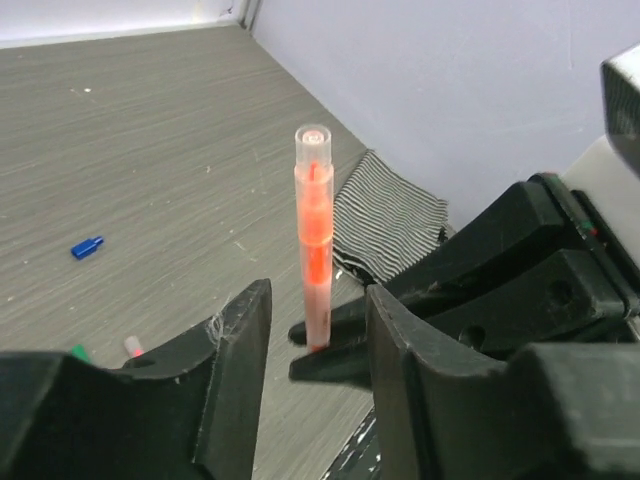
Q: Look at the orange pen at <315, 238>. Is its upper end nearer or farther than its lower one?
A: nearer
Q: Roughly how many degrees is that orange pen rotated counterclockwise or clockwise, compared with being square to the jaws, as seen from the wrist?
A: 1° CCW
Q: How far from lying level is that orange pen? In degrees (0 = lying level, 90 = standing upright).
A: 65°
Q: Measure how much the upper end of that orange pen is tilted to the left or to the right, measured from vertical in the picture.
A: 1° left
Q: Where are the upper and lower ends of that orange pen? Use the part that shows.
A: <313, 125> and <318, 350>
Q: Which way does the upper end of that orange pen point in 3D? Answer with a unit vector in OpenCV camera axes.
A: (-0.01, -0.70, -0.72)
